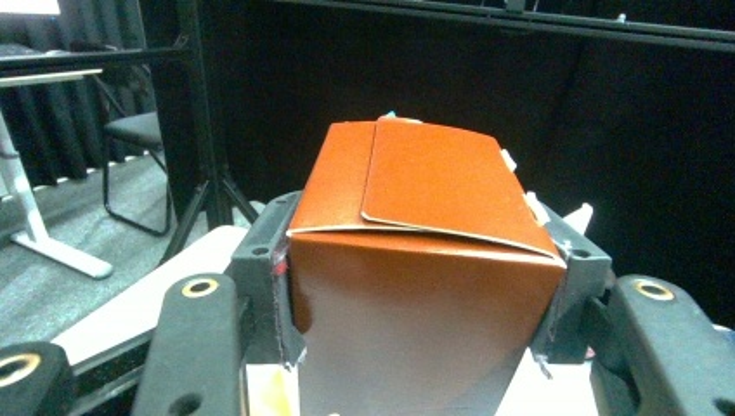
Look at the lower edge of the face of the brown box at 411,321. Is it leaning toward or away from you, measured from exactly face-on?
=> away
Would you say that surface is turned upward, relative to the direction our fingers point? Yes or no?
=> no
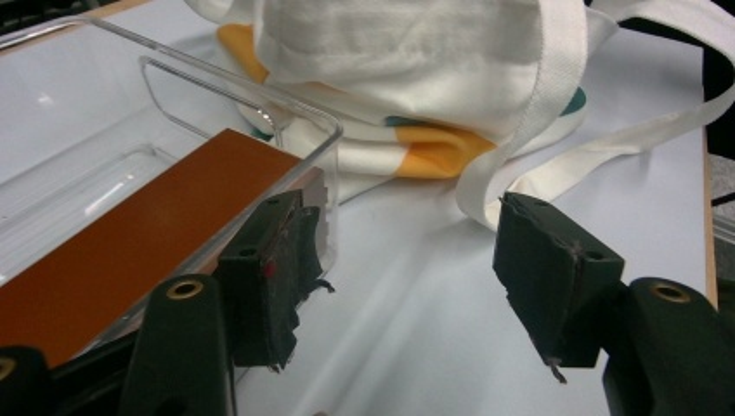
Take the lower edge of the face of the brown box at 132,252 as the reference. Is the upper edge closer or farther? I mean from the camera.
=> farther
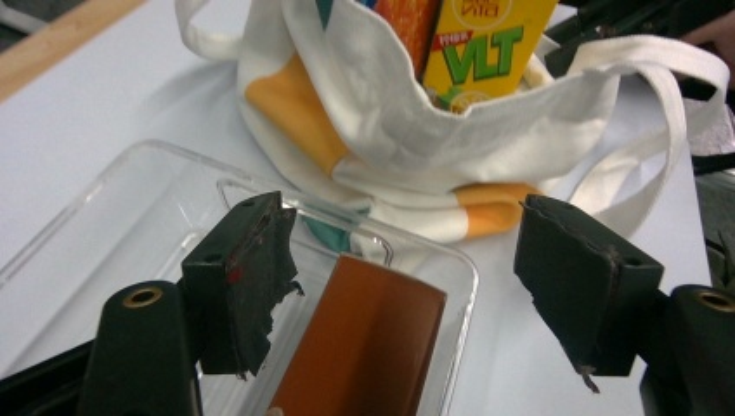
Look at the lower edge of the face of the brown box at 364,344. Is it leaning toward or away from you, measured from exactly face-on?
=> toward
